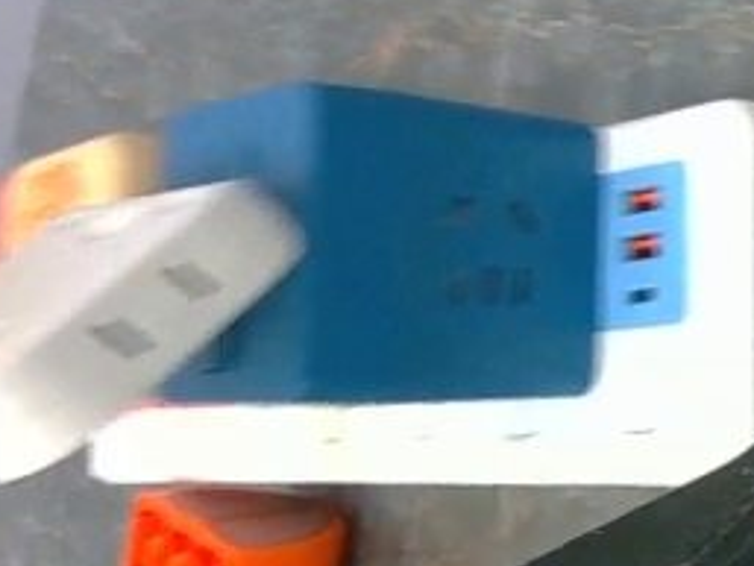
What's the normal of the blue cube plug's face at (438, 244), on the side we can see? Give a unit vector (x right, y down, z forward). [0.47, -0.04, -0.88]
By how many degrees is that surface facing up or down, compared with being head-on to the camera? up by 4 degrees
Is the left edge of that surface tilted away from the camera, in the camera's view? no
